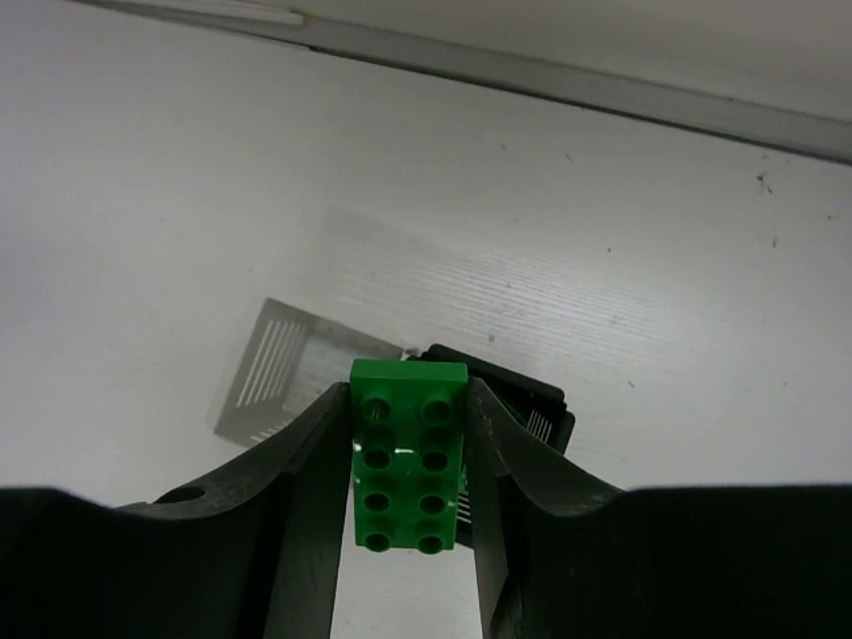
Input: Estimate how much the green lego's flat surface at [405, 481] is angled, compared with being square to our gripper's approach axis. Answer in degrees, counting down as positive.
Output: -26
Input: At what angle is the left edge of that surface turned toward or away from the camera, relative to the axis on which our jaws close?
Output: 0°.
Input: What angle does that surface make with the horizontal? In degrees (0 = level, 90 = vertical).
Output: 28°.
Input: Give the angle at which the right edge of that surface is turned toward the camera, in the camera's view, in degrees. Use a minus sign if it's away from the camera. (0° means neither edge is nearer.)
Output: 3
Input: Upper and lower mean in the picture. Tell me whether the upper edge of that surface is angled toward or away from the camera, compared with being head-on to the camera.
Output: Toward.
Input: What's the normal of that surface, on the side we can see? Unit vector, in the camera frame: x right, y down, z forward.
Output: (-0.01, 0.41, -0.91)
